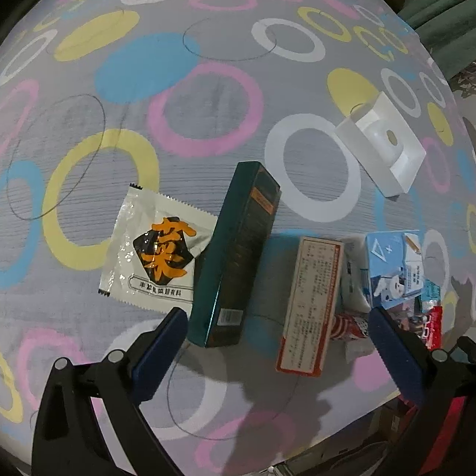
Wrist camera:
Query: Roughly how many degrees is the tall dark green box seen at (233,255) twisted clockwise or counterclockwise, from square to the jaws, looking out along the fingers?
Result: clockwise by 17°
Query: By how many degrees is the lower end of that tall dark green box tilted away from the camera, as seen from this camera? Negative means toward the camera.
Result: -8
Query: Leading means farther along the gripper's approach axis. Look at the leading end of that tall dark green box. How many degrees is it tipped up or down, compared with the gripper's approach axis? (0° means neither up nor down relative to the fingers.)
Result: up by 62°
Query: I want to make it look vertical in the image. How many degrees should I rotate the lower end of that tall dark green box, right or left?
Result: turn it right by 17°
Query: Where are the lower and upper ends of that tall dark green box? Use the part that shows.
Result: (207,348) and (265,164)
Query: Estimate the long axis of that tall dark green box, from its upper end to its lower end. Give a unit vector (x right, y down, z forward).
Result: (-0.30, 0.93, -0.19)
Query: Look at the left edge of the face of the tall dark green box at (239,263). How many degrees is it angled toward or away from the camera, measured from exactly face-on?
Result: toward by 48°
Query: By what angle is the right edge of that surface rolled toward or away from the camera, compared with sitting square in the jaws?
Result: away by 56°
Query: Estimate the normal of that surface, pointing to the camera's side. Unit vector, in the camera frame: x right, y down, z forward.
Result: (0.73, 0.09, -0.68)
